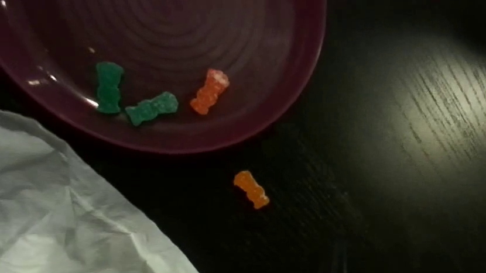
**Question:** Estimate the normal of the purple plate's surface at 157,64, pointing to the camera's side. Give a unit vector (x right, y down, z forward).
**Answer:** (0.05, 0.08, -1.00)

